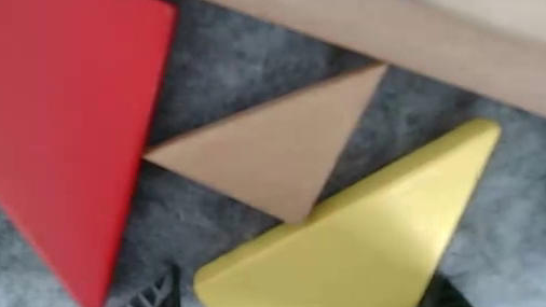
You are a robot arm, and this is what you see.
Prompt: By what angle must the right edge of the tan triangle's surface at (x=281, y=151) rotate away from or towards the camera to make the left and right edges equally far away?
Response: turn it towards the camera by 5 degrees

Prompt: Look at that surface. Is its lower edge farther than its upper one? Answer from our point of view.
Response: yes

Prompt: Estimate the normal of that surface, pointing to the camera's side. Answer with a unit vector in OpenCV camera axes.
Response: x=0.06, y=0.32, z=-0.95

